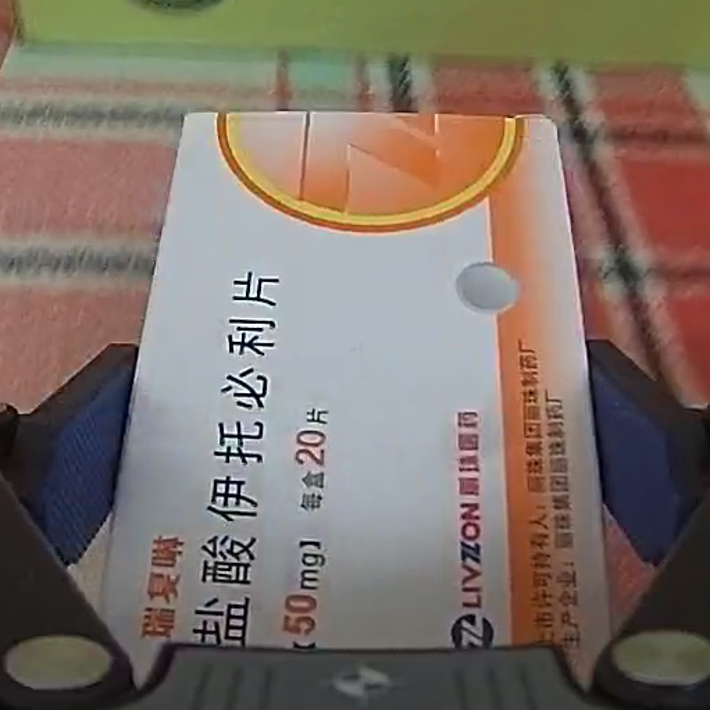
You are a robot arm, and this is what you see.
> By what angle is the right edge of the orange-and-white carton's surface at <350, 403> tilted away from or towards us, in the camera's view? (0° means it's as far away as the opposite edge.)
0 degrees
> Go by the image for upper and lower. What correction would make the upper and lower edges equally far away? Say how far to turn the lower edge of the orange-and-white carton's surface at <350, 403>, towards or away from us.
turn it away from us by 29 degrees
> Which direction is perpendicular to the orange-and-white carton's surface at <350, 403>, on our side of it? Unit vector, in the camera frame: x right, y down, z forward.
x=0.01, y=-0.52, z=-0.86
